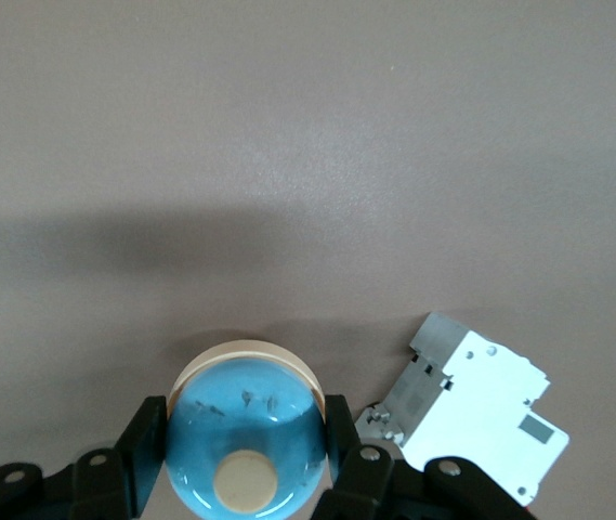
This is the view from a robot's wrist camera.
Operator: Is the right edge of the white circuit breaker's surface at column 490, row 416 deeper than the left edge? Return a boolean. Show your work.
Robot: Normal (right, down, forward): x=0.15, y=0.11, z=-0.98
Result: true
